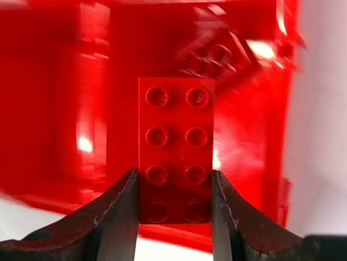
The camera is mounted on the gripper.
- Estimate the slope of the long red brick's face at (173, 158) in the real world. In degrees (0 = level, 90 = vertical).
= 23 deg
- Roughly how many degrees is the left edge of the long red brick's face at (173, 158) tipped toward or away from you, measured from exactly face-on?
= away by 2 deg
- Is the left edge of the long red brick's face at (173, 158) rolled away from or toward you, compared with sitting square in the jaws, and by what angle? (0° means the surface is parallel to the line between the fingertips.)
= toward by 1 deg
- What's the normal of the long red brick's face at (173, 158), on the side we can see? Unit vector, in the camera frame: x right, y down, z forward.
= (-0.04, 0.06, -1.00)
